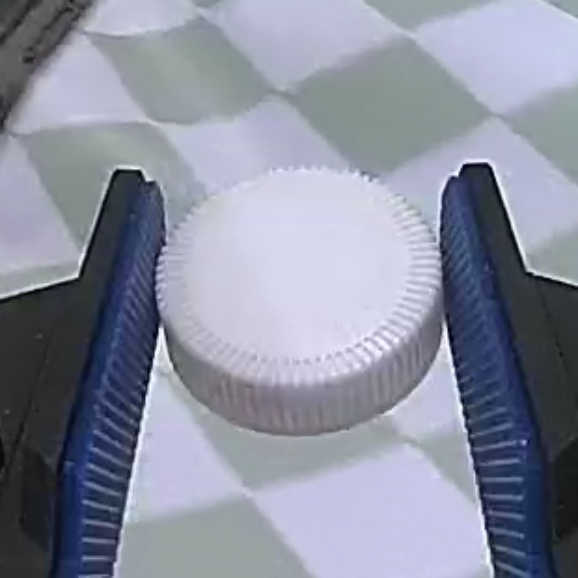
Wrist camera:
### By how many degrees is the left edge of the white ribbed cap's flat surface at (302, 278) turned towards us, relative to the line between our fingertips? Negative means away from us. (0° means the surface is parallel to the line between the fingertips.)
-2

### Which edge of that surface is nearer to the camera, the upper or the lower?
Lower.

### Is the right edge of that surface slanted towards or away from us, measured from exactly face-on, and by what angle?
3° towards.

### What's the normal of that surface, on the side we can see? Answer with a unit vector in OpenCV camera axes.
x=-0.05, y=-0.55, z=-0.83

